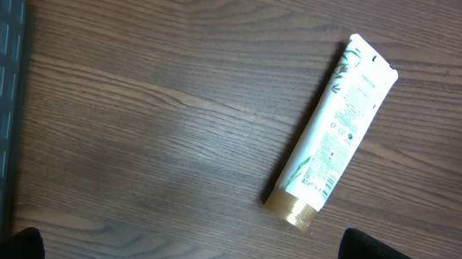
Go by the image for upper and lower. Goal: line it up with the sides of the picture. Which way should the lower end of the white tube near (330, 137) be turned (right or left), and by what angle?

turn it right by 27 degrees

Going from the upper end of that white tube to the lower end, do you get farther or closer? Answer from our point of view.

closer

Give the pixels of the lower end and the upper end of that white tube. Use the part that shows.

(287, 221) and (378, 39)

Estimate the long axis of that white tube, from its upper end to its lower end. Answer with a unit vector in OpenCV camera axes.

[-0.46, 0.86, -0.23]

